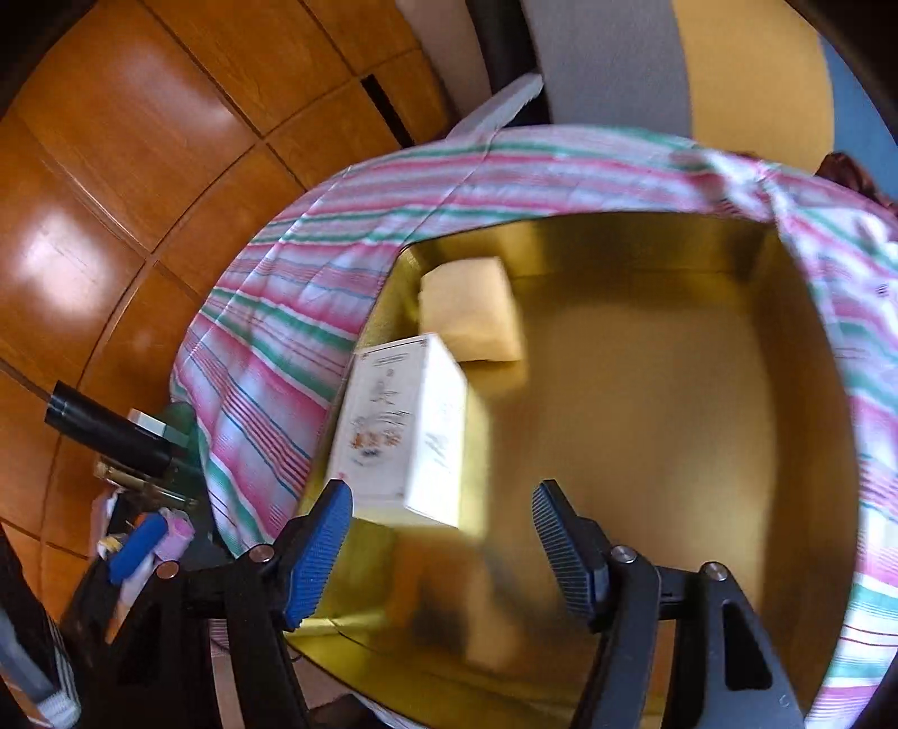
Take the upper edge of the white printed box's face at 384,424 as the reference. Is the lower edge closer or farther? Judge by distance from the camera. Closer
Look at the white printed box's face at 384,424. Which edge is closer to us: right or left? Right
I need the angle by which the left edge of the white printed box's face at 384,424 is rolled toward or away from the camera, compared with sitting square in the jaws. Away by 23°
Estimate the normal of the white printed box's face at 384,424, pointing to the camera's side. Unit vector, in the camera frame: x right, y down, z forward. (-0.38, -0.55, -0.74)
